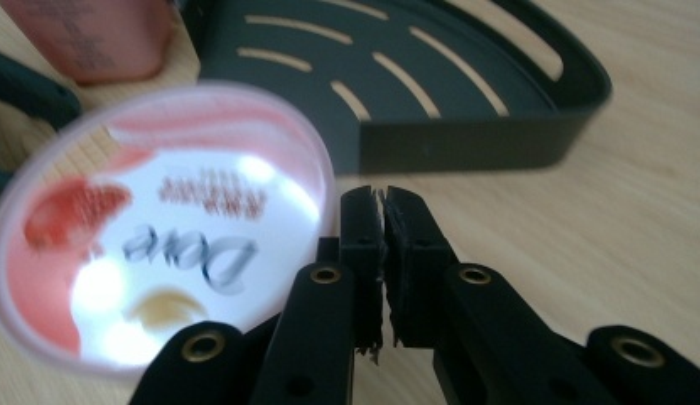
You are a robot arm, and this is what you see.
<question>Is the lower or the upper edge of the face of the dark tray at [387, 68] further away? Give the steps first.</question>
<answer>Normal (right, down, forward): x=-0.01, y=-0.54, z=-0.84
Result: upper</answer>
